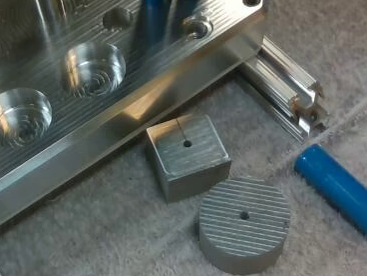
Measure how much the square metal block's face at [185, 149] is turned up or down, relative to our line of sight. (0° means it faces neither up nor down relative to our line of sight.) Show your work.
Normal (right, down, forward): x=-0.02, y=-0.54, z=-0.84
Result: 32° up
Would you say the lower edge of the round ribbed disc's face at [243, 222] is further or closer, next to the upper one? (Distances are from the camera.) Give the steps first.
Normal (right, down, forward): x=-0.02, y=-0.54, z=-0.84
Result: closer
